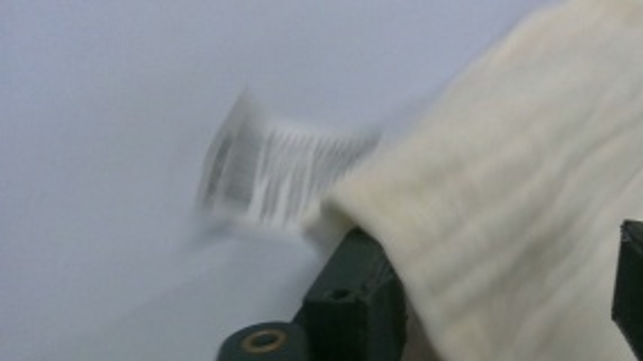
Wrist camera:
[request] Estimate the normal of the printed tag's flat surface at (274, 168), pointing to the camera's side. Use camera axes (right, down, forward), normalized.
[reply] x=0.03, y=-0.51, z=-0.86
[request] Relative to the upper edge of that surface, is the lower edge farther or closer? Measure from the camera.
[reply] Closer
